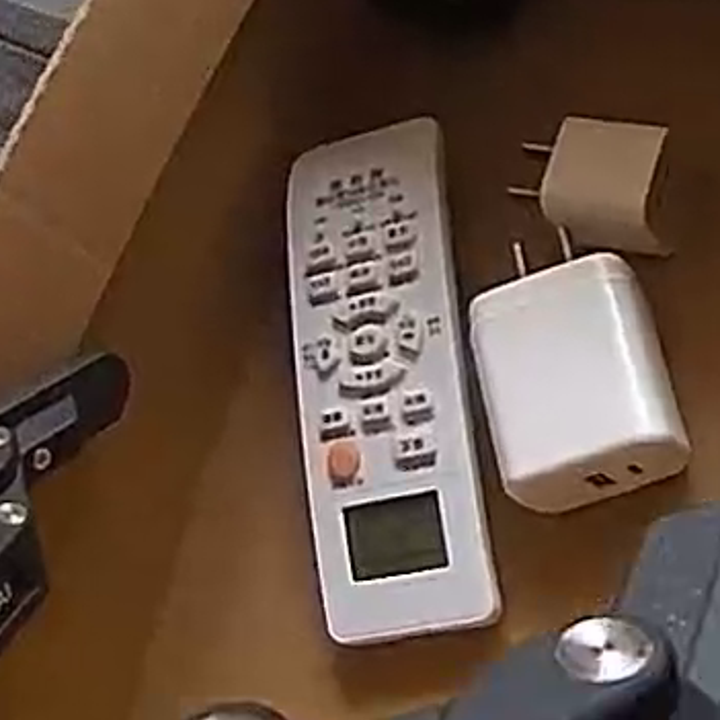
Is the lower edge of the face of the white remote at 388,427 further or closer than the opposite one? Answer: closer
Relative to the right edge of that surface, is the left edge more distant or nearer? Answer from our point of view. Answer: more distant
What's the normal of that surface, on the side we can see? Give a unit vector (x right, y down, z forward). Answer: (-0.50, -0.23, -0.83)
